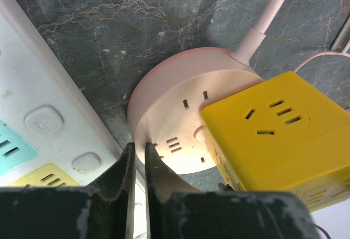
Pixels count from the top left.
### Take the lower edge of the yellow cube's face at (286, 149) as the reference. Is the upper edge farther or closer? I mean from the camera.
Farther.

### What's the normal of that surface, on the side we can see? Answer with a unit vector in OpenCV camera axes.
[-0.24, -0.65, -0.72]

